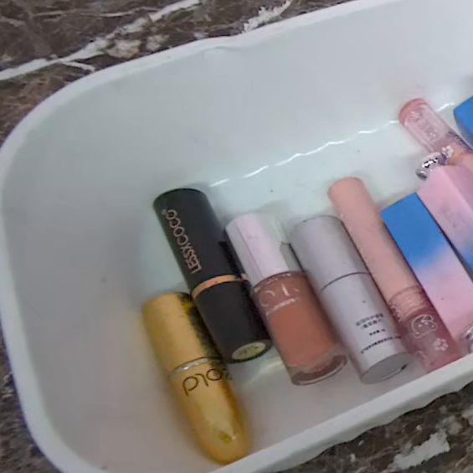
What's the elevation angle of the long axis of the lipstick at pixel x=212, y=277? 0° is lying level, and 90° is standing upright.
2°
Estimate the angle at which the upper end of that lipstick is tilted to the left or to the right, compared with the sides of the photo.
to the left by 23°
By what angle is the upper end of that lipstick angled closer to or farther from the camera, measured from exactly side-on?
farther from the camera by 28°
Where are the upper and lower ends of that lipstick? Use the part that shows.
x=175, y=188 and x=246, y=361
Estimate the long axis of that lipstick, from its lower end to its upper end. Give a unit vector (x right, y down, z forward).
(-0.27, -0.82, 0.51)
